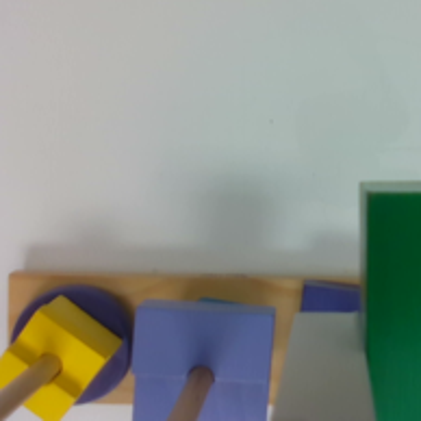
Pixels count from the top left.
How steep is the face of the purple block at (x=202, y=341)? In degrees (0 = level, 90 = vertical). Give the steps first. Normal (right, down, forward): [-0.15, 0.05, -0.99]
Up: [-0.16, 0.08, -0.98]
Result: 2°.
